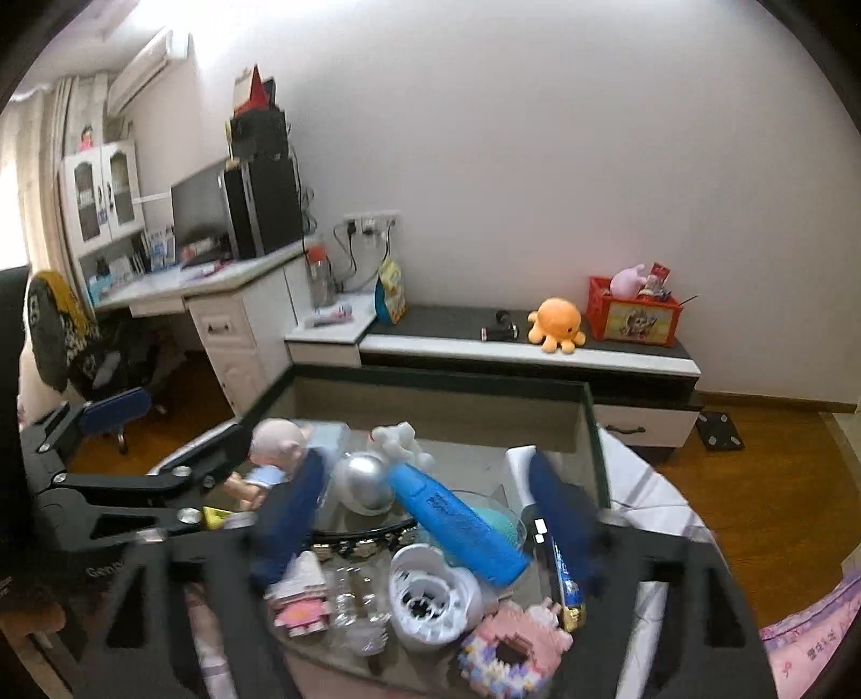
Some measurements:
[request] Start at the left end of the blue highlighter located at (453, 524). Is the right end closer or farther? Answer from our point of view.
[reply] closer
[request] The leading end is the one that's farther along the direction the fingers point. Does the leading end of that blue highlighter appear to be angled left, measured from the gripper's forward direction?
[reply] yes
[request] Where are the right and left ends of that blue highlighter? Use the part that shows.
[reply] (516, 578) and (392, 466)
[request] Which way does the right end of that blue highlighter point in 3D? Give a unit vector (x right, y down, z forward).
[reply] x=0.67, y=0.42, z=-0.62
